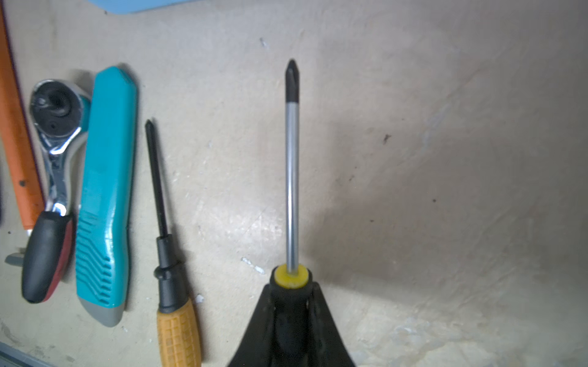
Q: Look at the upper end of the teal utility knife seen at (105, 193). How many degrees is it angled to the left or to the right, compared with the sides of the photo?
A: 4° to the right.
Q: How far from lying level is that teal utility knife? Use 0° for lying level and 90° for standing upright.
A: 3°.
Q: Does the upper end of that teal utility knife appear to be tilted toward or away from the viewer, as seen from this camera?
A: Toward the viewer.
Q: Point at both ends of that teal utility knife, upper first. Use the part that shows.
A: (115, 67) and (95, 332)
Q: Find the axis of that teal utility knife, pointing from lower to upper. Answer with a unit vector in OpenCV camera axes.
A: x=0.24, y=-0.96, z=-0.18
